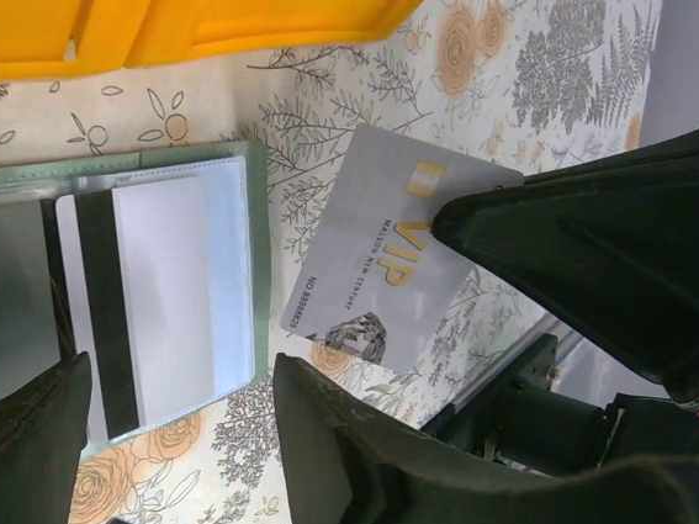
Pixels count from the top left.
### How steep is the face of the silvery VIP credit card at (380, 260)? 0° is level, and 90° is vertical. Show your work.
Normal (right, down, forward): [-0.06, 0.43, -0.90]
Up: [0.81, 0.17, -0.56]
Result: 58°

